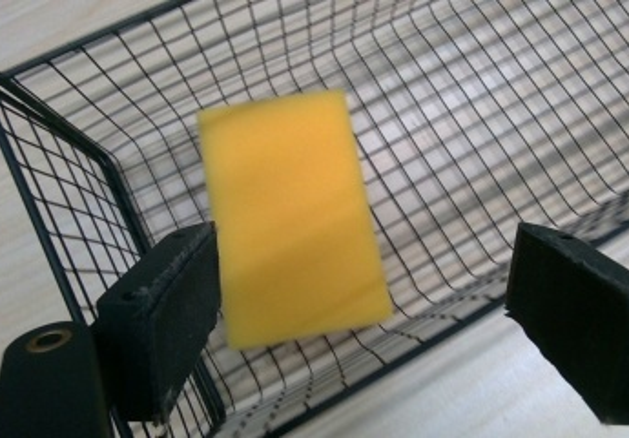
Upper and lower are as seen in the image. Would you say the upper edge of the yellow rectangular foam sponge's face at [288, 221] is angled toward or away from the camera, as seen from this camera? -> Away from the camera
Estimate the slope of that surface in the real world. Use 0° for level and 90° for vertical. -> 1°
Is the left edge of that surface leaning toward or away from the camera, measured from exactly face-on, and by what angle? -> 5° away from the camera
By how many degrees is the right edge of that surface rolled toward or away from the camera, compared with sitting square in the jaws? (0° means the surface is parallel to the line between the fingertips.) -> 1° away from the camera
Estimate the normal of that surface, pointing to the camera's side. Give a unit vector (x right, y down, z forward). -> x=-0.02, y=-0.22, z=-0.98
